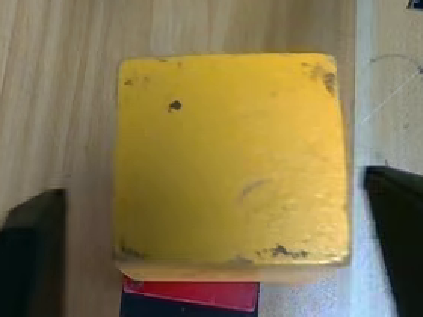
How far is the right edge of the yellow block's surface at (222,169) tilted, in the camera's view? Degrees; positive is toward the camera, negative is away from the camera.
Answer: -2
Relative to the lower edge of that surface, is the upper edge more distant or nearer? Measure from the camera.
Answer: more distant
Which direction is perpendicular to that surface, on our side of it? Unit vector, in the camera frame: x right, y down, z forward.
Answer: [0.02, -0.25, -0.97]
